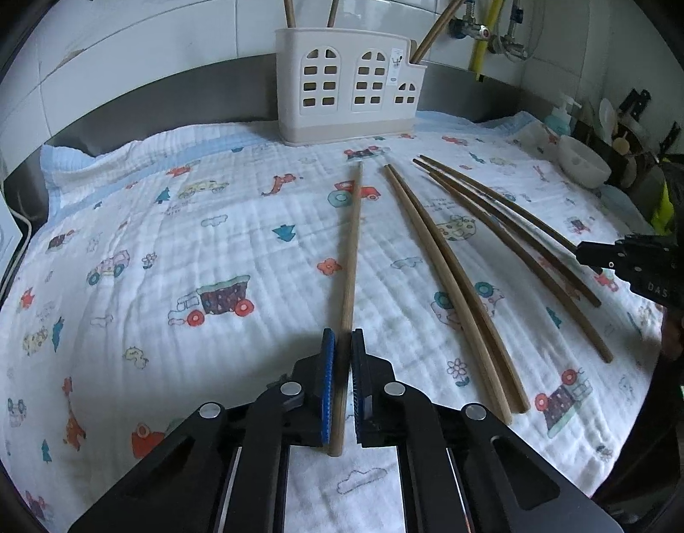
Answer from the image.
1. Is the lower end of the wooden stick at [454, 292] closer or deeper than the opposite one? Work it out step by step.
Ends: lower [506, 425]; upper [384, 166]
Axis, upper to lower (right, down, forward): x=0.17, y=0.75, z=-0.63
Result: Closer
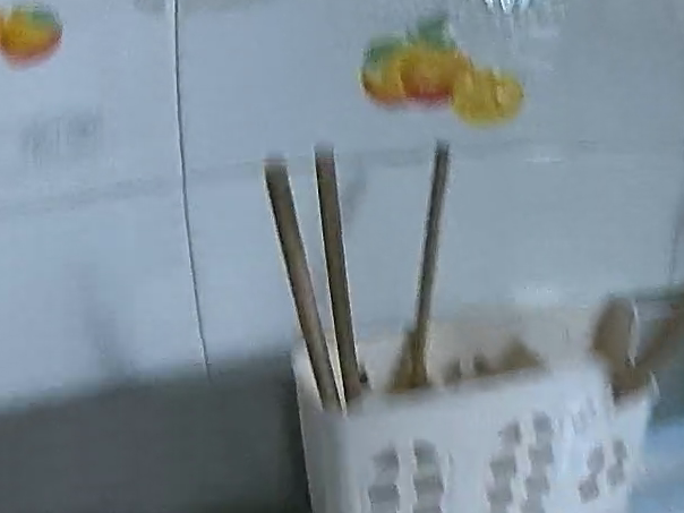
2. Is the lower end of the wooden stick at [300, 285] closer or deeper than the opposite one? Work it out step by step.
Ends: lower [332, 410]; upper [273, 160]
Axis, upper to lower (right, down, forward): x=0.18, y=0.88, z=0.44
Result: Deeper
